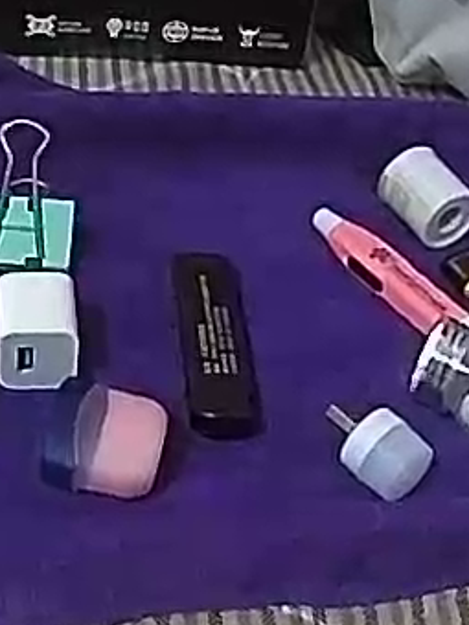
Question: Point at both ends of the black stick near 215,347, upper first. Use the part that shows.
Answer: 199,252 and 230,442

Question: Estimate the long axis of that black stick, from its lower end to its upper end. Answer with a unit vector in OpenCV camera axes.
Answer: x=-0.13, y=-0.73, z=0.67

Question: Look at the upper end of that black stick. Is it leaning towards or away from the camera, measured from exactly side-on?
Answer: Away.

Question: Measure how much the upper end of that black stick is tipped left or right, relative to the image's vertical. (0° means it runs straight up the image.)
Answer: 9° left.

